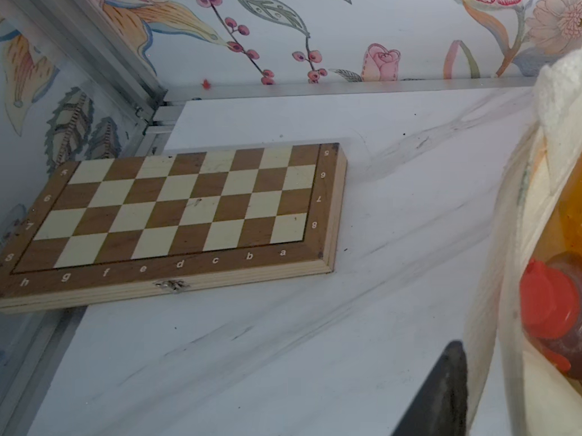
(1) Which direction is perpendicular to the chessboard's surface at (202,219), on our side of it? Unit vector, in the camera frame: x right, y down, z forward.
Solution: x=-0.35, y=-0.47, z=-0.81
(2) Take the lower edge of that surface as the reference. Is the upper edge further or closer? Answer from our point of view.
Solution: Further
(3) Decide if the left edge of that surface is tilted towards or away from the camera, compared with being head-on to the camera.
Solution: Away
